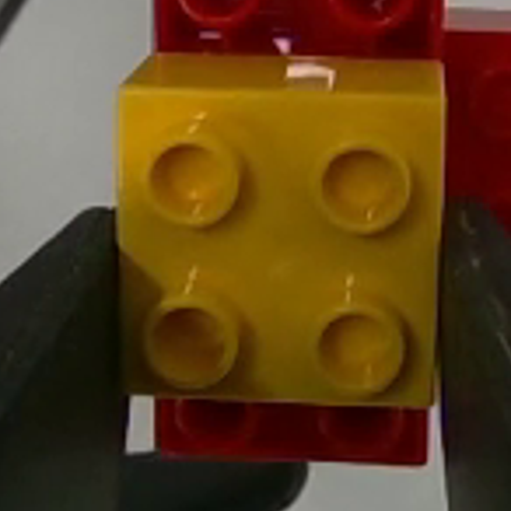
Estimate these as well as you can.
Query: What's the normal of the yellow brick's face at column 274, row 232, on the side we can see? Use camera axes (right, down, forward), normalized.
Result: x=-0.11, y=0.29, z=-0.95
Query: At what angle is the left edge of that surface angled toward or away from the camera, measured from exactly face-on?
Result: 6 degrees away.
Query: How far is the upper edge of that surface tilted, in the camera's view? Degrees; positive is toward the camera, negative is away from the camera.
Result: 16
